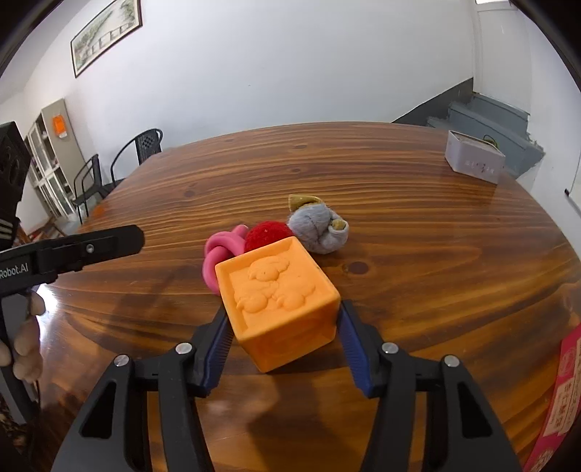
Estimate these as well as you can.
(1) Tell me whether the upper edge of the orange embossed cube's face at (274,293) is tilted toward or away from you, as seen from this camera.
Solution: away from me
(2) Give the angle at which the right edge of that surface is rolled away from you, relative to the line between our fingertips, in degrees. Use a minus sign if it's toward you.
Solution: -9
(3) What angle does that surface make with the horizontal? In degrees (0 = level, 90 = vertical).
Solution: 1°
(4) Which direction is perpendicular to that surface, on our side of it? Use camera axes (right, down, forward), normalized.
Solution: [-0.13, -0.76, -0.64]
